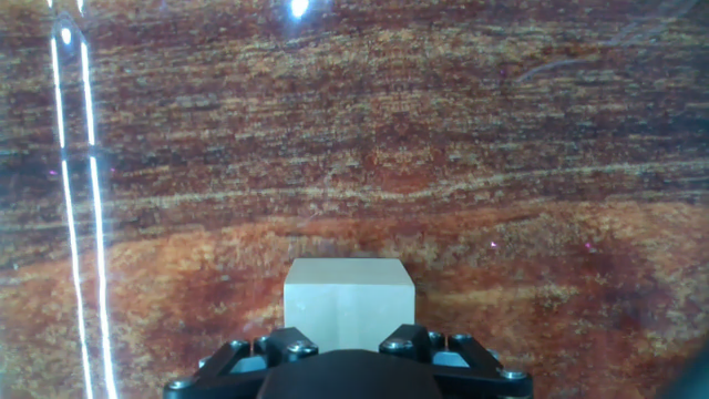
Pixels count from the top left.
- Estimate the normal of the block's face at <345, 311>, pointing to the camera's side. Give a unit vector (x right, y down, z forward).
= x=0.00, y=-0.05, z=-1.00
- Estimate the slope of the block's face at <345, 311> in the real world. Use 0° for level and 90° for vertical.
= 5 degrees.
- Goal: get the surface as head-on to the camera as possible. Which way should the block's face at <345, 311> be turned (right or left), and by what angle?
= Turn it 1 degree right.
